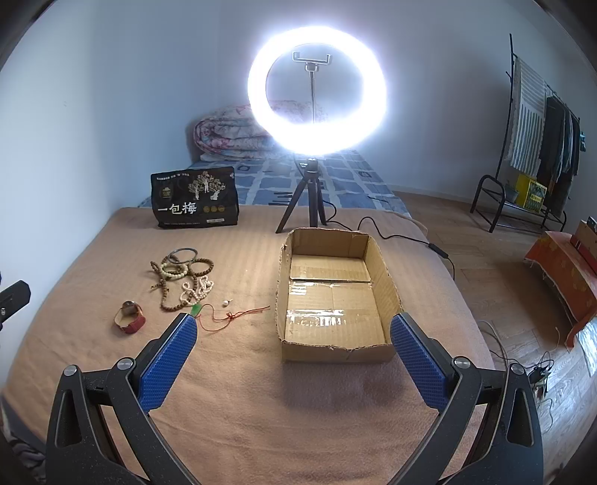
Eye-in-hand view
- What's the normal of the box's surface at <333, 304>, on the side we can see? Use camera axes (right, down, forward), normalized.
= [0.02, -0.82, -0.57]
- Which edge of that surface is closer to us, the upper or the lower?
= The lower edge.
